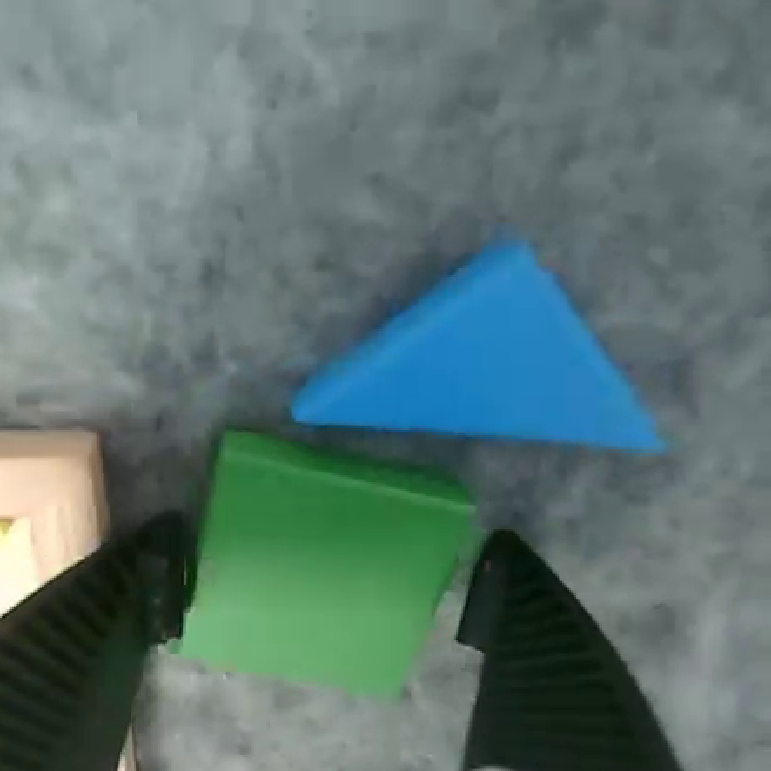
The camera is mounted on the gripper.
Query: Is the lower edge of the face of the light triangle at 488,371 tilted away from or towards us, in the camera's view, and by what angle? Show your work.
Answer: Normal (right, down, forward): x=0.17, y=0.35, z=-0.92
Result: Away by 21 deg
